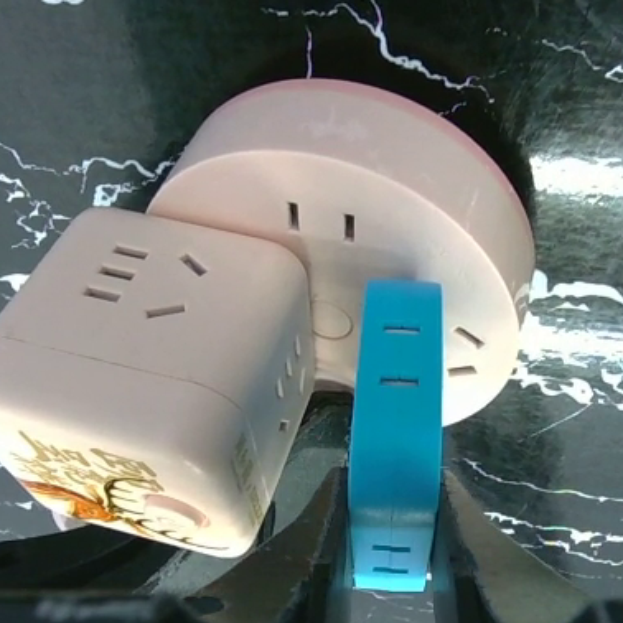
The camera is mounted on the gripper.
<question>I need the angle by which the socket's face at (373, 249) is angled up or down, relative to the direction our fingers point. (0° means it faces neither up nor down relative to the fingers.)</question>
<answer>Down by 1°</answer>
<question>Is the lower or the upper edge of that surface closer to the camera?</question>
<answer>Upper</answer>
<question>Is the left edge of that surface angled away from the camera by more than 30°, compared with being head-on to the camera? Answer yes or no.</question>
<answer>No</answer>
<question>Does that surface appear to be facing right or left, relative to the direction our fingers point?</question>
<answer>Left</answer>
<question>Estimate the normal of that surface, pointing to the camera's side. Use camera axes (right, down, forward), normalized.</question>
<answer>x=-0.28, y=0.68, z=-0.68</answer>
